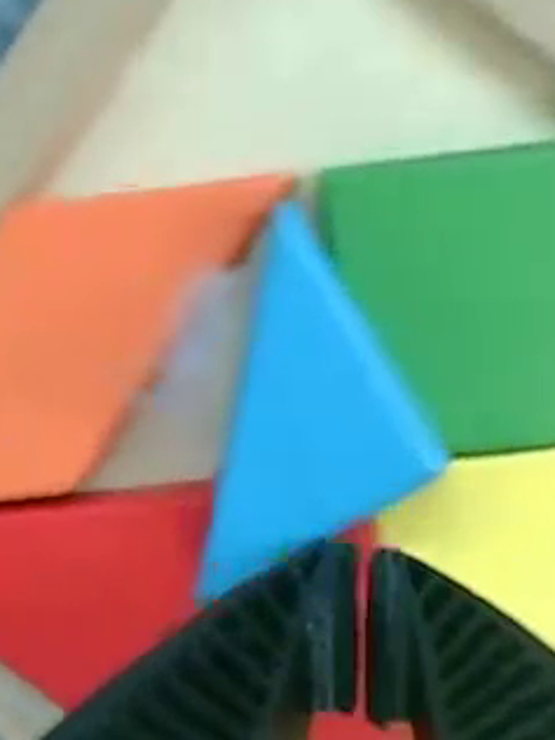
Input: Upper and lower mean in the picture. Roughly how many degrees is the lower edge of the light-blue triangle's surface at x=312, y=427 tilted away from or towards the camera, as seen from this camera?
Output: away by 10°
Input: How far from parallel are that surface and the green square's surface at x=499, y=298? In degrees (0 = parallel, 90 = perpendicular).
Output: 12°
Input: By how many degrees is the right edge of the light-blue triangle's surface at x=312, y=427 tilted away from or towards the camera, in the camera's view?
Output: towards by 22°
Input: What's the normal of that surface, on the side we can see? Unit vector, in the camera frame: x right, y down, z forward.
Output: [-0.40, 0.11, -0.91]
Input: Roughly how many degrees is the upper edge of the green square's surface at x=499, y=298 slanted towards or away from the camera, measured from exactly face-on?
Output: towards by 4°
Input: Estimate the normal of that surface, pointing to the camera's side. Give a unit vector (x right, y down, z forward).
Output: [-0.20, 0.13, -0.97]
